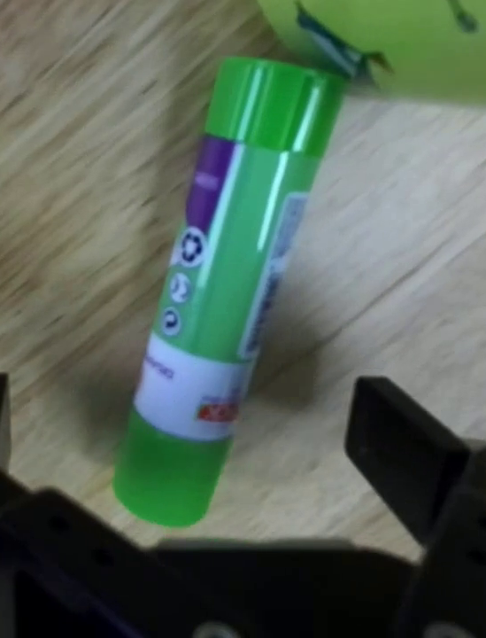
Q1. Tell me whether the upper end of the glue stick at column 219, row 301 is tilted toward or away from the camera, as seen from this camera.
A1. toward

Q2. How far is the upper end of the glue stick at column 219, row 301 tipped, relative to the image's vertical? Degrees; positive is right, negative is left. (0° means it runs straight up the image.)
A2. 17

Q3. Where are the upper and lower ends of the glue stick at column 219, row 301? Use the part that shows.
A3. column 290, row 64 and column 153, row 522

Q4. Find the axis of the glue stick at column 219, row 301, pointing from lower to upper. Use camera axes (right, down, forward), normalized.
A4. [0.28, -0.91, -0.30]

